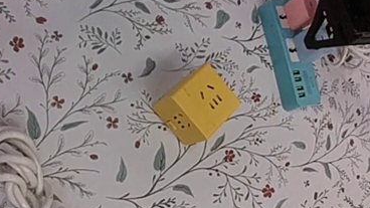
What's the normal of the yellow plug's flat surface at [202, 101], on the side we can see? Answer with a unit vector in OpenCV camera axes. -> (0.39, -0.21, -0.89)
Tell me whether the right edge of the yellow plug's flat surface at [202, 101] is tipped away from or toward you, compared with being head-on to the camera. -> Away.
